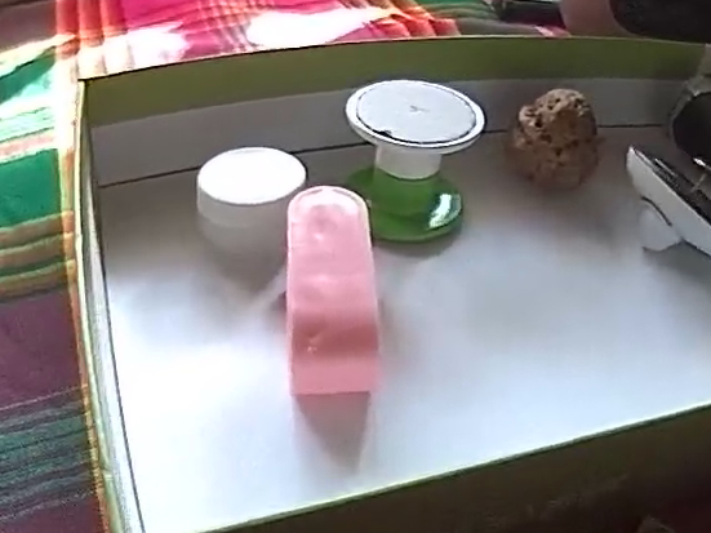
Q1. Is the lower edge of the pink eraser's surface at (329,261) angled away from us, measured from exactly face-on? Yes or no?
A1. no

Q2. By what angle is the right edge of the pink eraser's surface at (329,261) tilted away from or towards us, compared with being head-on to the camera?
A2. away from us by 6°

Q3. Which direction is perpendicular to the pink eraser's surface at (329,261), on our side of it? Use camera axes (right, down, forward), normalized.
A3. (0.10, -0.70, -0.70)

